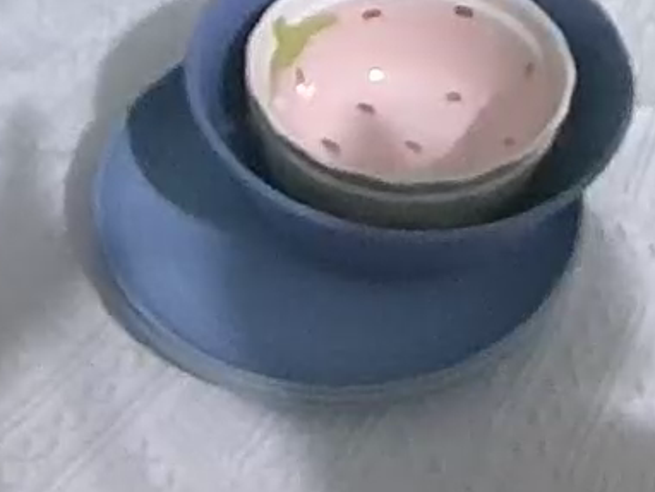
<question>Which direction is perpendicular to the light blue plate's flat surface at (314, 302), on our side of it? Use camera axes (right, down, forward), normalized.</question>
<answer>(-0.01, -0.49, -0.87)</answer>
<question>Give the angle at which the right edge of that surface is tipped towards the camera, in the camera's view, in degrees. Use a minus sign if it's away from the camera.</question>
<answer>1</answer>
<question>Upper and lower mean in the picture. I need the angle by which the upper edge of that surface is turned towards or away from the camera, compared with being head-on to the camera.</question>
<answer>Away by 26°.</answer>
